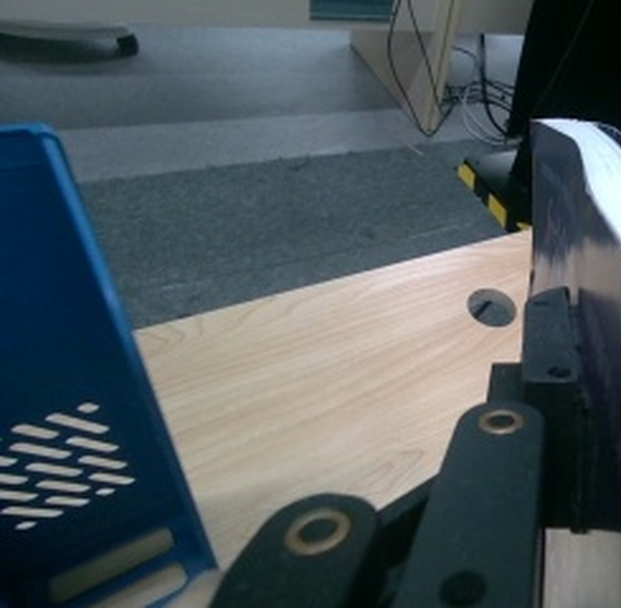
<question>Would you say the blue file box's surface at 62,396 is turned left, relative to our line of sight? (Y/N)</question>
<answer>N</answer>
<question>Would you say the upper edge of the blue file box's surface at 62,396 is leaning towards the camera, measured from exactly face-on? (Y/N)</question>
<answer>Y</answer>
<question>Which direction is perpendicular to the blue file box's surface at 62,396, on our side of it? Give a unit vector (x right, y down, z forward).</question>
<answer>[0.36, 0.70, -0.62]</answer>
